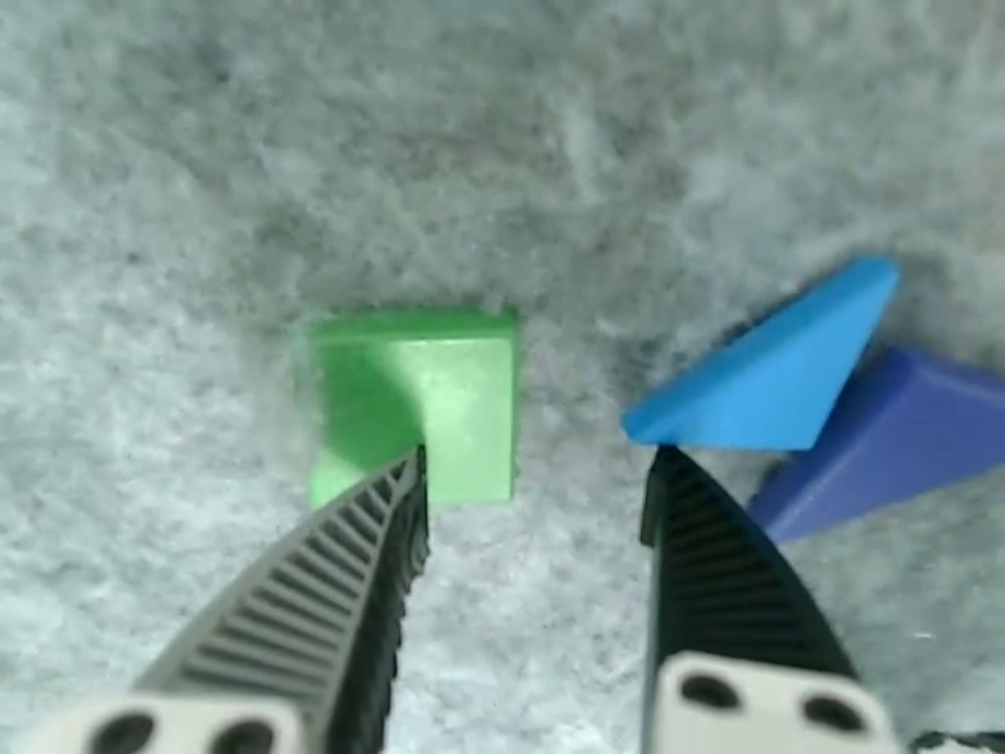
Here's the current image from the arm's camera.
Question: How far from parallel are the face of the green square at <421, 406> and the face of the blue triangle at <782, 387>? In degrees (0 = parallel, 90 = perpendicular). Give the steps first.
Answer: Normal (right, down, forward): [0.08, 0.56, -0.82]
Other normal: [0.14, 0.58, -0.80]
Result: 4 degrees.

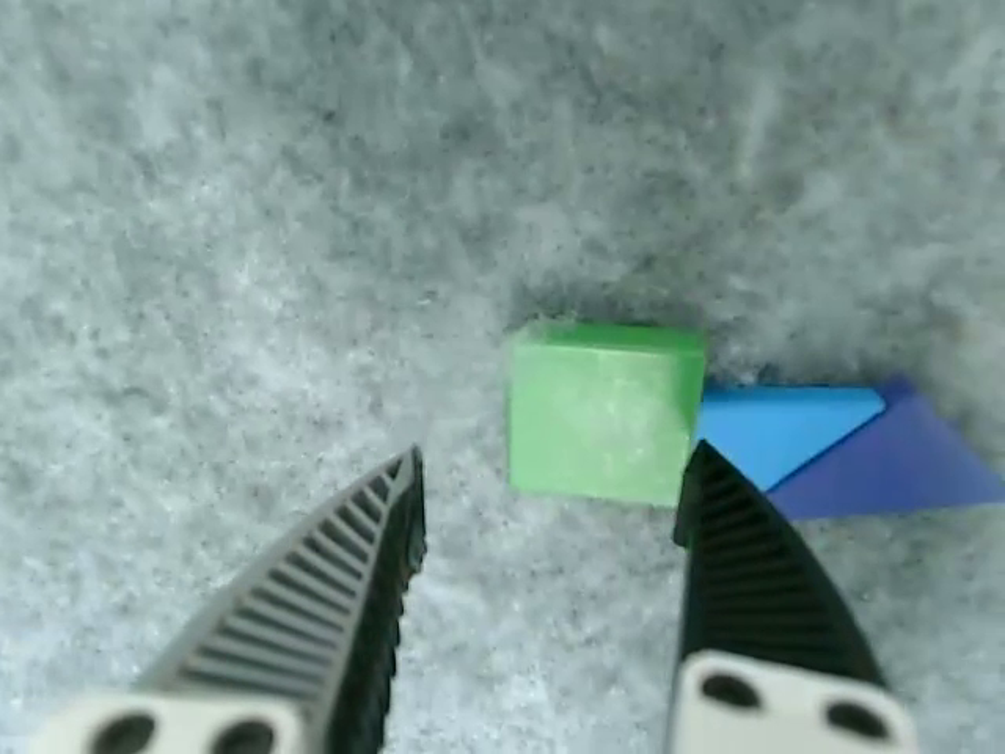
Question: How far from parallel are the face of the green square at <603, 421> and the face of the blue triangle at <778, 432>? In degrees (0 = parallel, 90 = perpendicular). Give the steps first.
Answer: Normal (right, down, forward): [-0.02, 0.51, -0.86]
Other normal: [0.06, 0.54, -0.84]
Result: 5 degrees.

